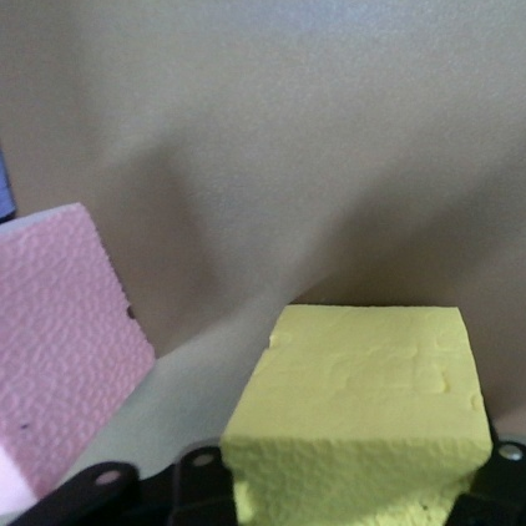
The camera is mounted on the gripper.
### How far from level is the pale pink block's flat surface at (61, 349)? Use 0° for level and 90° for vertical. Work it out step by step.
Normal (right, down, forward): x=0.91, y=-0.23, z=-0.34
Up: x=-0.23, y=0.38, z=-0.90
Result: 89°

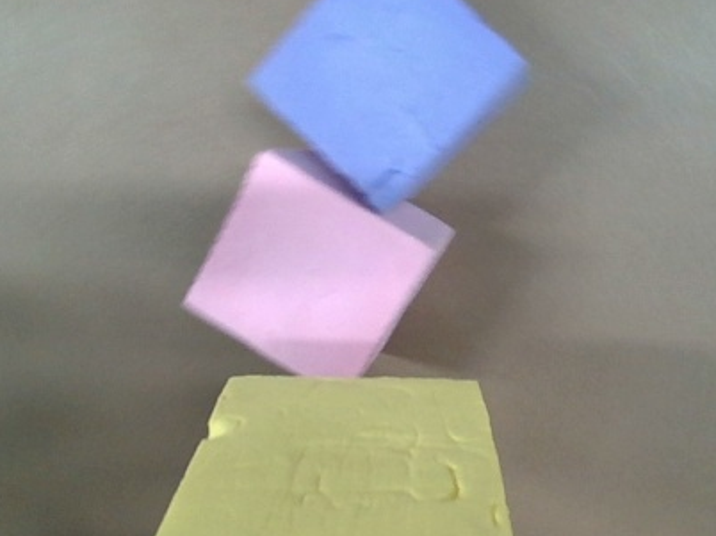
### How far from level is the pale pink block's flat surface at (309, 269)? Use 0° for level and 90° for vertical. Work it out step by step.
Normal (right, down, forward): x=-0.20, y=0.17, z=-0.96
Up: x=-0.23, y=0.18, z=-0.96
Result: 2°

